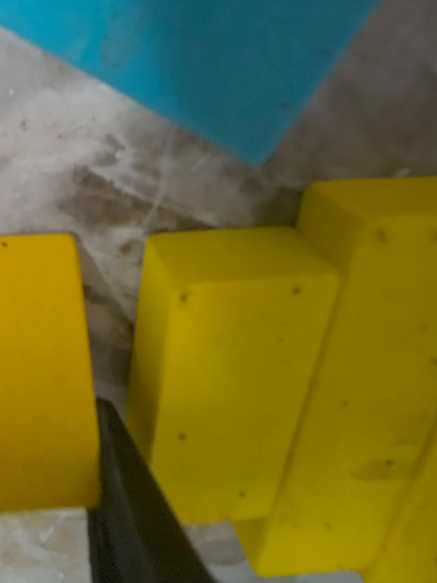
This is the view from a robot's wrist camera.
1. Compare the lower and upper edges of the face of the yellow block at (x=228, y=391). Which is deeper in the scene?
the lower edge
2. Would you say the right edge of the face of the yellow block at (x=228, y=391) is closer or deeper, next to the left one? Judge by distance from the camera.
deeper
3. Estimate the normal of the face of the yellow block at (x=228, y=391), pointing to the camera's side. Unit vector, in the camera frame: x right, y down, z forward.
[0.40, 0.60, -0.69]
